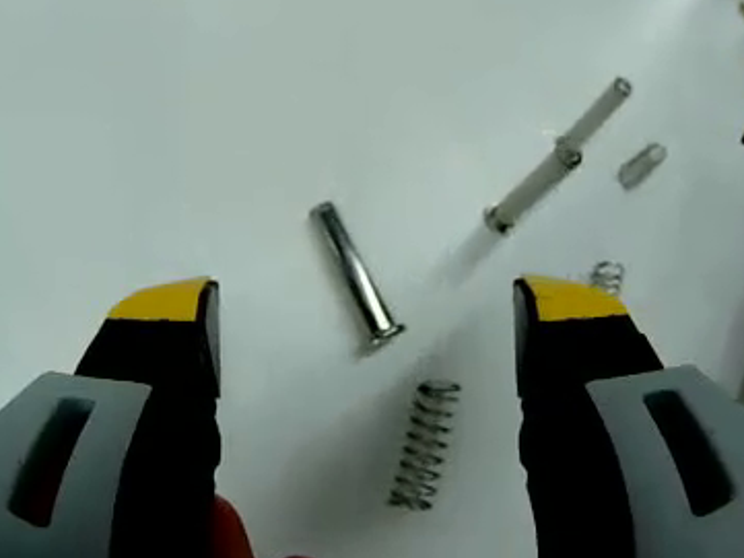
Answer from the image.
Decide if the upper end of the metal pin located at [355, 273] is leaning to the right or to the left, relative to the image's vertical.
to the left
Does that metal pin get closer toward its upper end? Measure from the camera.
no
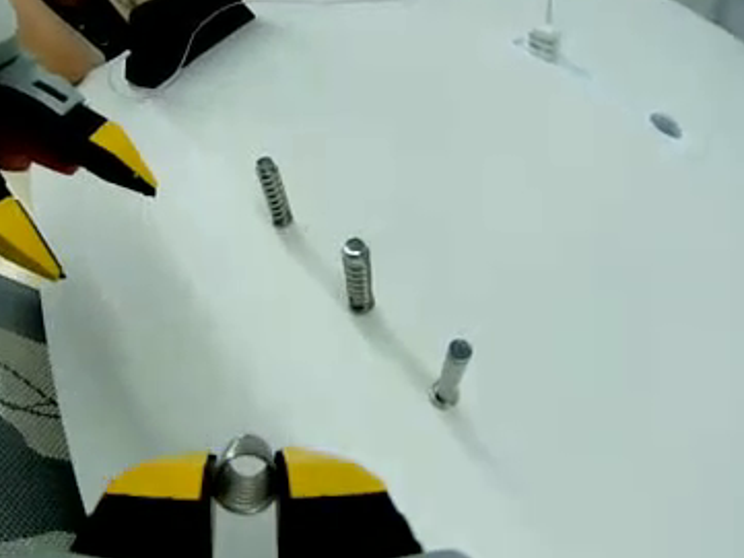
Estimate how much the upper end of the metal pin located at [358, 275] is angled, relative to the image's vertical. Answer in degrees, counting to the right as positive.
-6
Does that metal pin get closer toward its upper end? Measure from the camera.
yes
